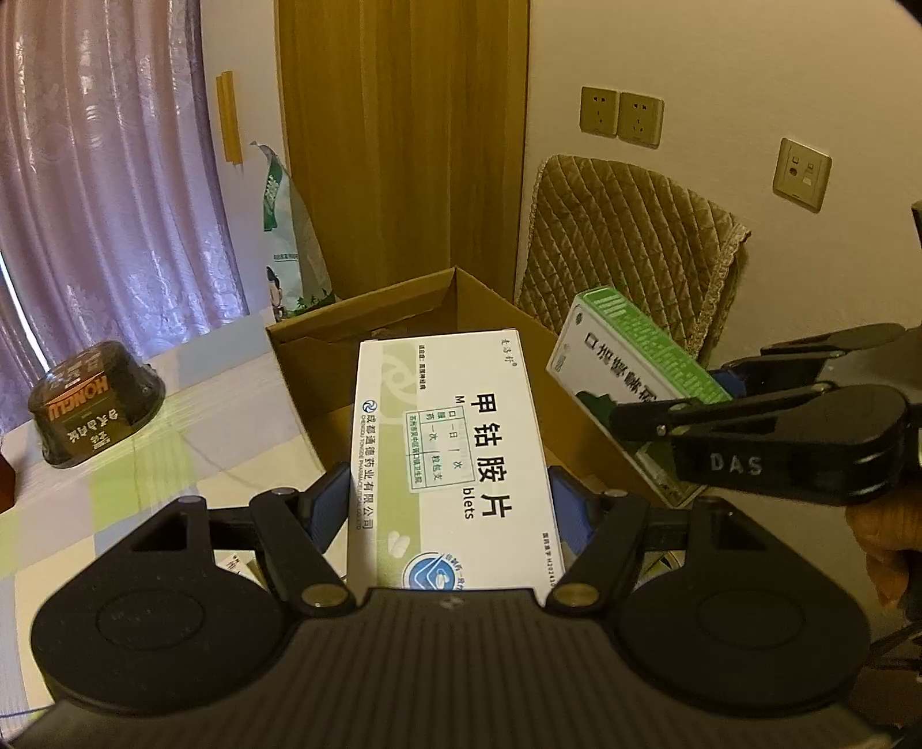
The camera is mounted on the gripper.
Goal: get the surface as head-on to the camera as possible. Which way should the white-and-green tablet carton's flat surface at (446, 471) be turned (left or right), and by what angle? turn it 3° right
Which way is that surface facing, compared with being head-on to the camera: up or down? up
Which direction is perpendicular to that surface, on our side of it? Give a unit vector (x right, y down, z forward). (-0.02, -0.61, -0.79)
